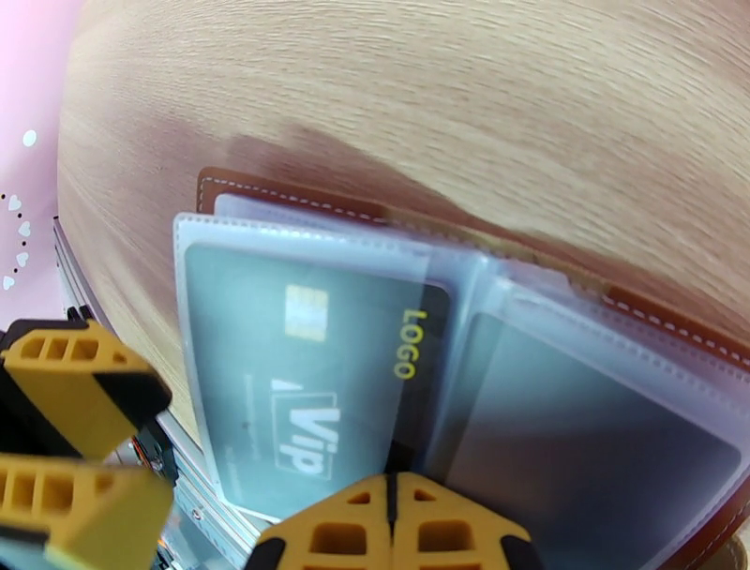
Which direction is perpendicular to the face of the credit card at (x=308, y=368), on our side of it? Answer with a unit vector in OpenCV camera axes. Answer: (-0.22, 0.33, -0.92)
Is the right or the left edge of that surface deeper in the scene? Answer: left
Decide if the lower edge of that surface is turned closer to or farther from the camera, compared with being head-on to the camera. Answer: farther
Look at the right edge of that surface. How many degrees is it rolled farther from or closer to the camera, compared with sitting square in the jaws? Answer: closer by 10°
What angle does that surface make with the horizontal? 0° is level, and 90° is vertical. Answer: 23°
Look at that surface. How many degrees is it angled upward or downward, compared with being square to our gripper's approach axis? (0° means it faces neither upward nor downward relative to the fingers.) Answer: up by 6°
